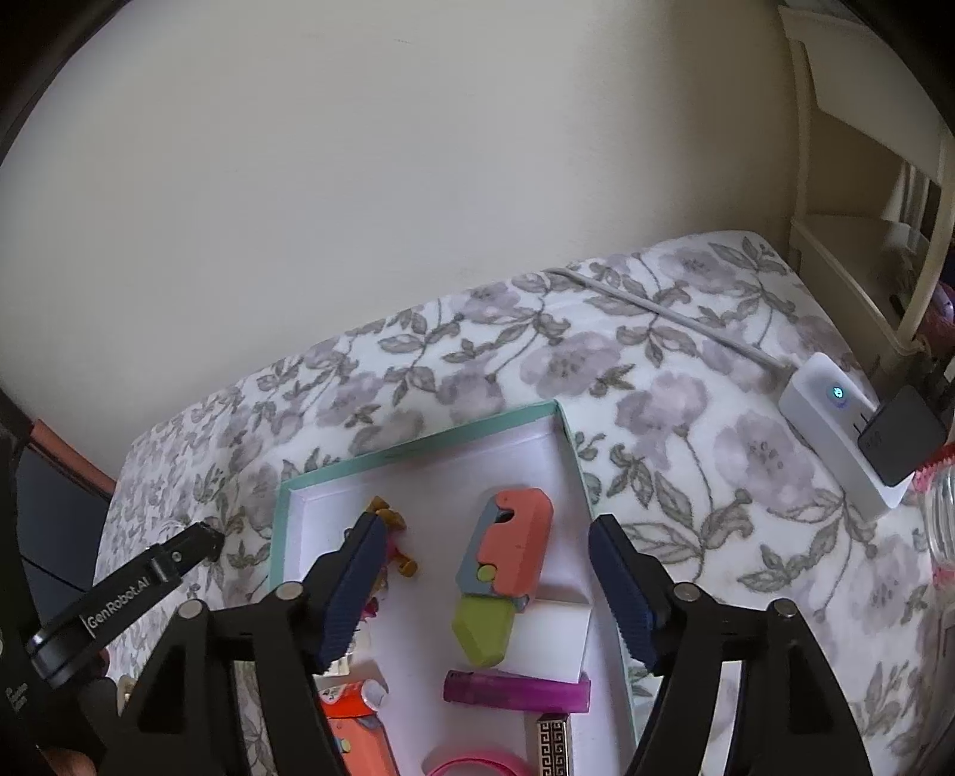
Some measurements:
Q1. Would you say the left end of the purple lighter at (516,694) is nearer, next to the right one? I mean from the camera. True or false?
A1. False.

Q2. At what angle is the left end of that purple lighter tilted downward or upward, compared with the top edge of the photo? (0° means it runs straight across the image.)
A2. 6 deg up.

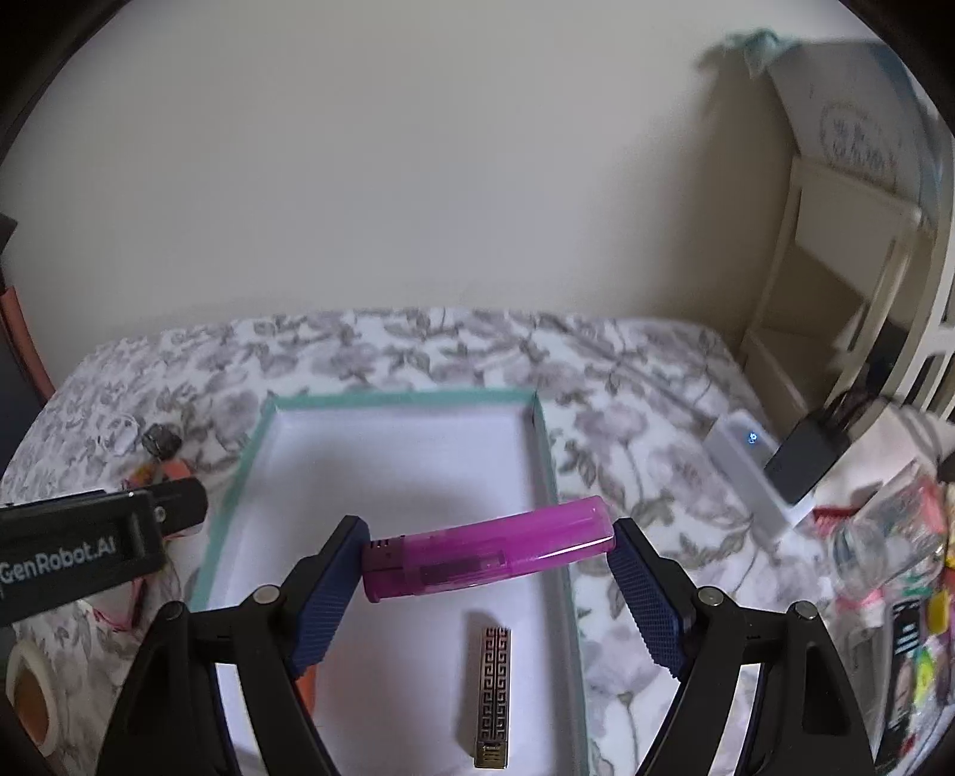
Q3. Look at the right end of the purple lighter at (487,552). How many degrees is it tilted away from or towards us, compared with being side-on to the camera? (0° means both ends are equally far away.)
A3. 2 deg away.

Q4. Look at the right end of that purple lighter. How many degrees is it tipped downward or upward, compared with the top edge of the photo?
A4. 12 deg up.

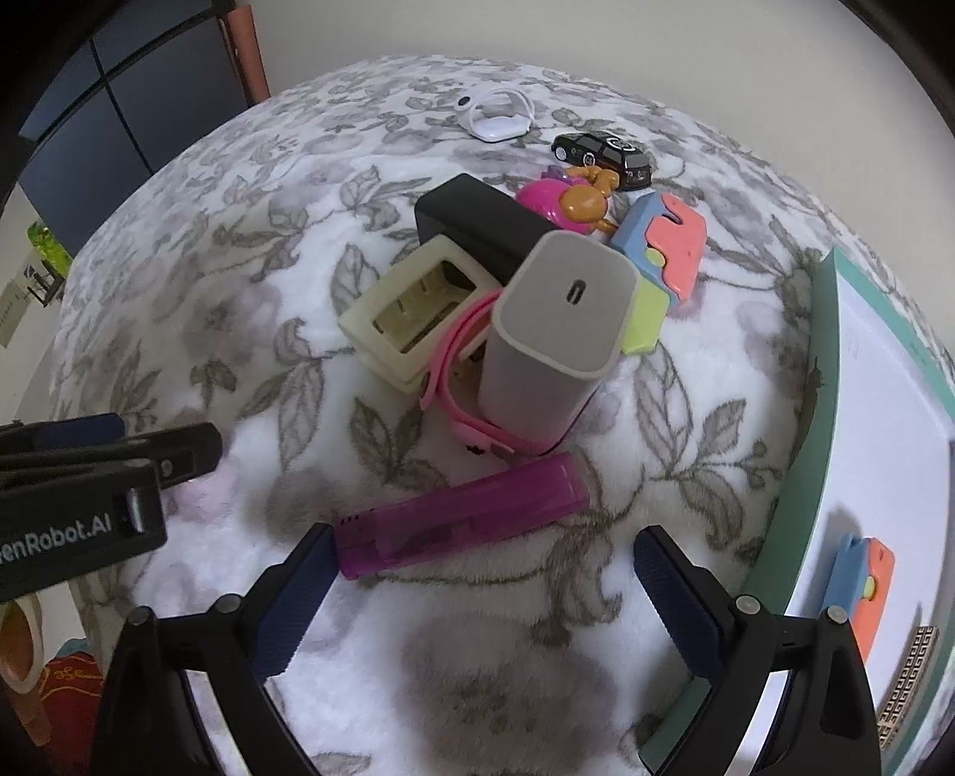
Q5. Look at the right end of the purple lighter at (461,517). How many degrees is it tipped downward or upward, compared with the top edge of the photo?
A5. 18 deg up.

